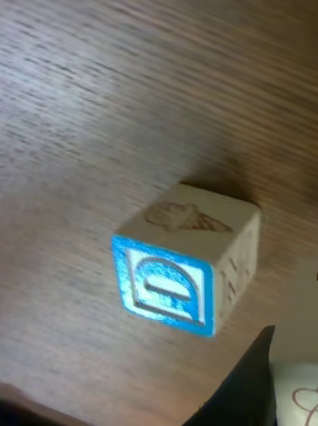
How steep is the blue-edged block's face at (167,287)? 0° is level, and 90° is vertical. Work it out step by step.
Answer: Normal (right, down, forward): [-0.54, 0.48, -0.69]
Up: [-0.55, 0.50, -0.67]
Result: 2°
